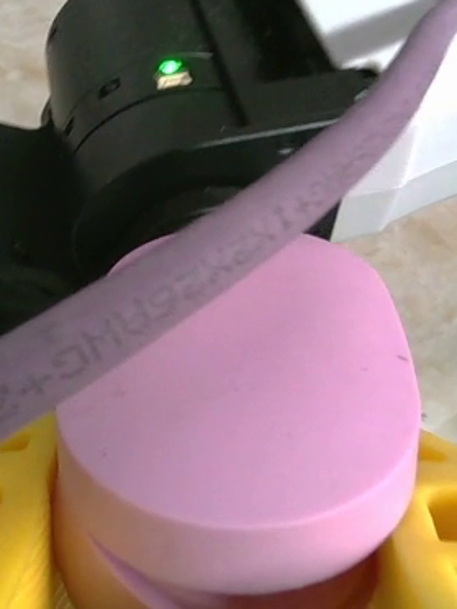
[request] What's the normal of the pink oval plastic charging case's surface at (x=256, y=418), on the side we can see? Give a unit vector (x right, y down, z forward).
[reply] (0.03, -0.69, -0.72)
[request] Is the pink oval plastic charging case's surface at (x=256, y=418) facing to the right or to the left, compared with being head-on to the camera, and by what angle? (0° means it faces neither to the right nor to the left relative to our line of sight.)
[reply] Right by 4°
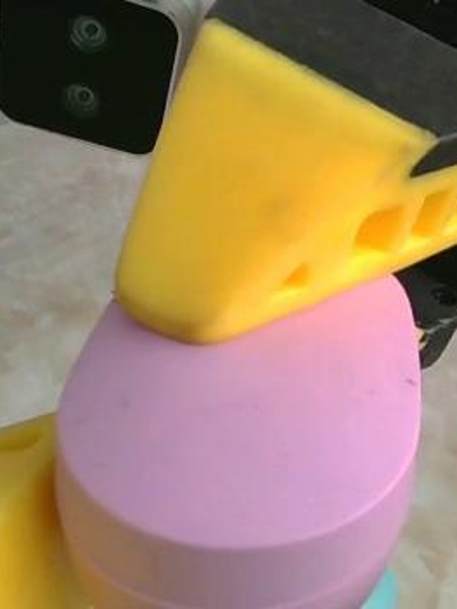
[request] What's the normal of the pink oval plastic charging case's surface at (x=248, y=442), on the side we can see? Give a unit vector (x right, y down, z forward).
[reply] (0.00, -0.75, -0.66)
